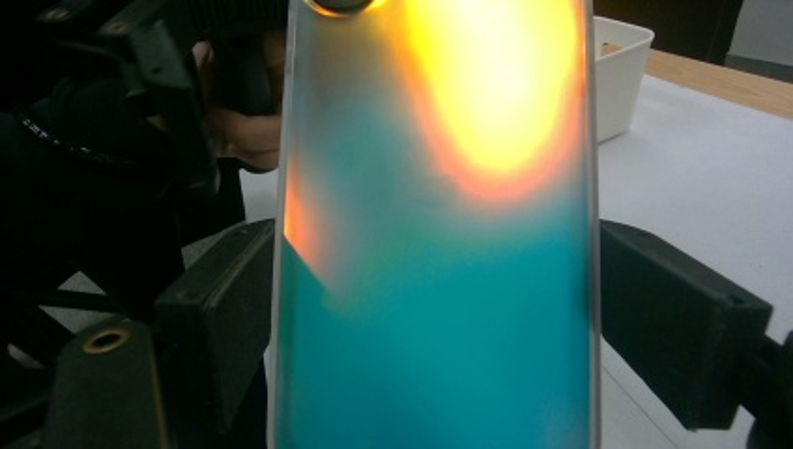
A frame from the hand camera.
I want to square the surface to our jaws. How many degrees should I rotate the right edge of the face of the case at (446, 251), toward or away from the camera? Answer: Turn it 2° away from the camera
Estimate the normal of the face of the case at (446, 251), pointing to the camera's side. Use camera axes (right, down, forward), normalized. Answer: x=-0.03, y=-0.07, z=-1.00
